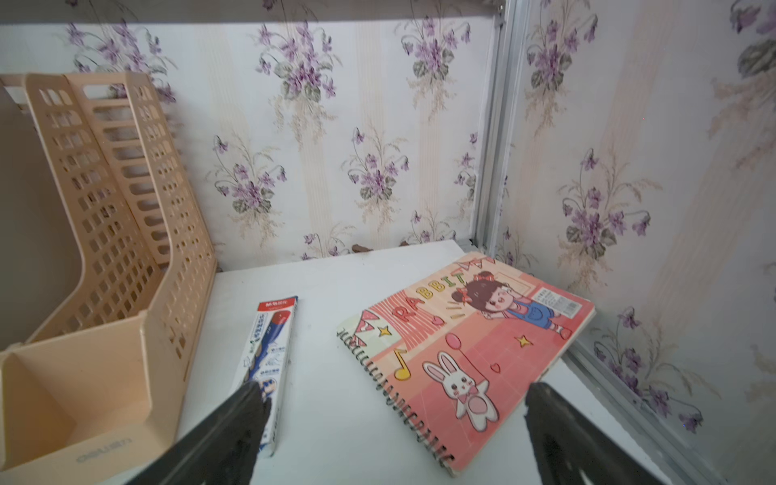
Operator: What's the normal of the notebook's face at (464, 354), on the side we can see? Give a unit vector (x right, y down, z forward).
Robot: (-0.02, -0.89, -0.45)
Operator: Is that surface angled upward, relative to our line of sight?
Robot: yep
